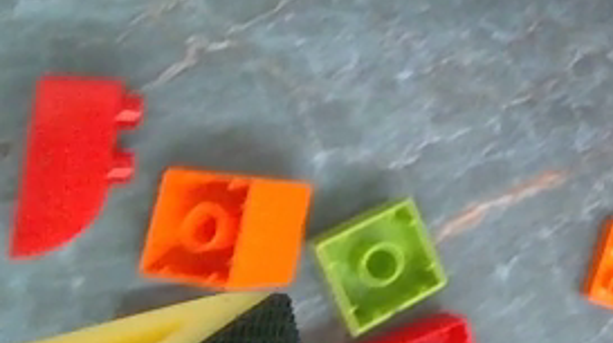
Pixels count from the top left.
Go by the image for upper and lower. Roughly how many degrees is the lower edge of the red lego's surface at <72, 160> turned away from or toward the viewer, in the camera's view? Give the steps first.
Normal (right, down, forward): [0.17, 0.04, -0.99]
Result: Away by 1°.
